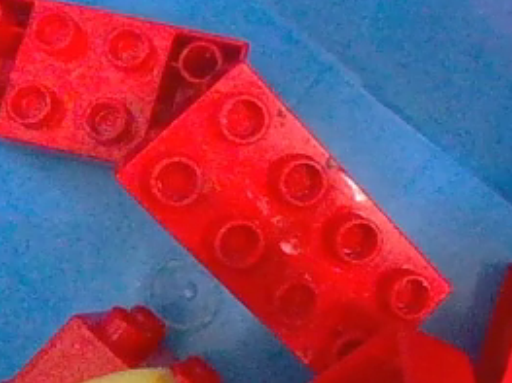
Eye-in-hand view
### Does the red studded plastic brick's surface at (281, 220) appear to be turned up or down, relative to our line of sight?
Down

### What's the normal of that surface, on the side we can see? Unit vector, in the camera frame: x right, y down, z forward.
(0.08, 0.16, -0.98)

